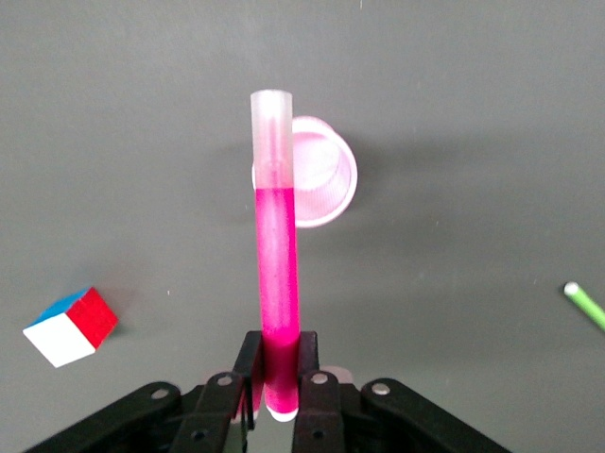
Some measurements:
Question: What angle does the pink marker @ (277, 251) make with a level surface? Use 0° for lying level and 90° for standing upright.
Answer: 19°

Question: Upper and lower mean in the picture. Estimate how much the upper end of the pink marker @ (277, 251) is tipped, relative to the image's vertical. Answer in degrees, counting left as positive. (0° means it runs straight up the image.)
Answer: 2

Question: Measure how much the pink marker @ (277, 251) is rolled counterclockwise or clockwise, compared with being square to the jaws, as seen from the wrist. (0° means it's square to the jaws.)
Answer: 1° counterclockwise

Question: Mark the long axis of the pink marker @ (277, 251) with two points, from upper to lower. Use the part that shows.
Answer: (271, 90) and (283, 420)

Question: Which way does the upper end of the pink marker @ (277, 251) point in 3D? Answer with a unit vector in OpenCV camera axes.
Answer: [-0.03, -1.00, -0.04]

